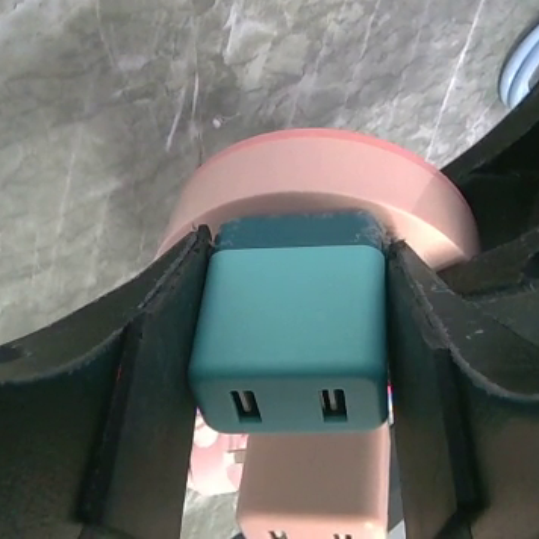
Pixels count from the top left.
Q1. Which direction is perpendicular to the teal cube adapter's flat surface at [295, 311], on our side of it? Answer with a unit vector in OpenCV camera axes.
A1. x=-0.13, y=-0.61, z=-0.78

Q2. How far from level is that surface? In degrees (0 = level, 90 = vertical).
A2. 80 degrees.

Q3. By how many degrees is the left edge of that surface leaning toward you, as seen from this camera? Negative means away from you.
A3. -7

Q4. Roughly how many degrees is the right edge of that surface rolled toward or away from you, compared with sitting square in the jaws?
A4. 4 degrees toward.

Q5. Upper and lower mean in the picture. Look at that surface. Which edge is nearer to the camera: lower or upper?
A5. Lower.

